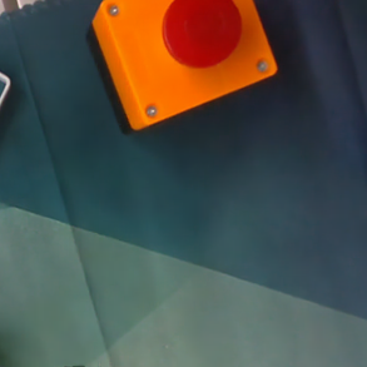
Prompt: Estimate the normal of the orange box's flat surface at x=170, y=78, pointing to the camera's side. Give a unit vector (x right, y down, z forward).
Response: (0.28, 0.03, -0.96)

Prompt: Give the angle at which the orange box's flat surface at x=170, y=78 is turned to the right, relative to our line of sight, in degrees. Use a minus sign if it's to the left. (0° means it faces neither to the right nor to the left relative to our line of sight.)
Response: 15

